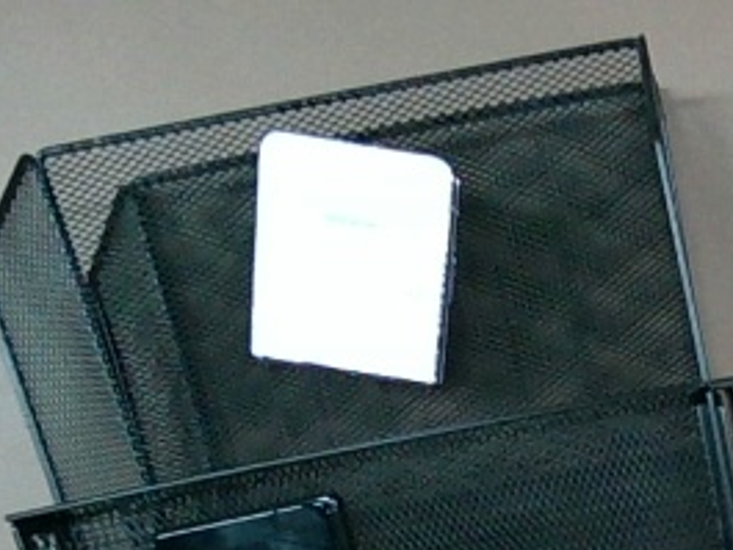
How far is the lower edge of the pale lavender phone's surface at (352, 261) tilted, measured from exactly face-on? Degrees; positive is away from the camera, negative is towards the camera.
4

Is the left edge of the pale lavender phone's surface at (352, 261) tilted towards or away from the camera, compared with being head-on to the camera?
away

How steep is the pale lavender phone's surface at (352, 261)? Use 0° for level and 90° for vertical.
9°

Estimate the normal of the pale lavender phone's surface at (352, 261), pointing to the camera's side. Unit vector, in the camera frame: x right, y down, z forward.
x=-0.25, y=0.07, z=-0.97

